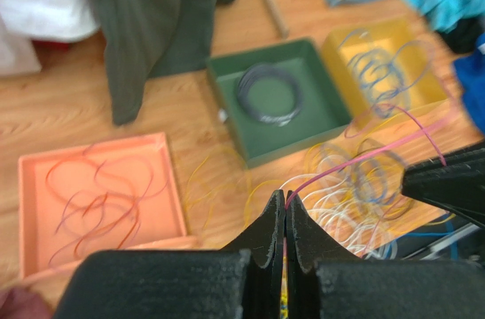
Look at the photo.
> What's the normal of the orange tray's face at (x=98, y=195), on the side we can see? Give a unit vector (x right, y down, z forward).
[0.08, -0.33, -0.94]
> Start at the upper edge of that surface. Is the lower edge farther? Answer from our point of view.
no
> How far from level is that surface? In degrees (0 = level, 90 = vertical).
1°
